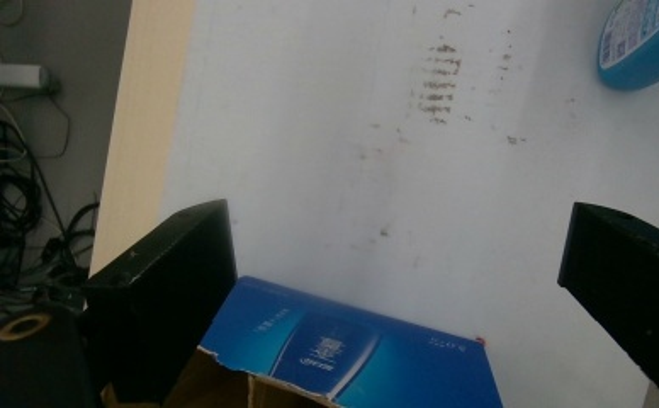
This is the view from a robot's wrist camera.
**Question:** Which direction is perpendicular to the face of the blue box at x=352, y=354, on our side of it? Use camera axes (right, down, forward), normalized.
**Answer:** [0.22, -0.97, -0.07]

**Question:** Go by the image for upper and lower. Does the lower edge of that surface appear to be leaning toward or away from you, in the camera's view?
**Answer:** toward me

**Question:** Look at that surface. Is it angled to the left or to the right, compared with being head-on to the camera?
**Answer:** to the right

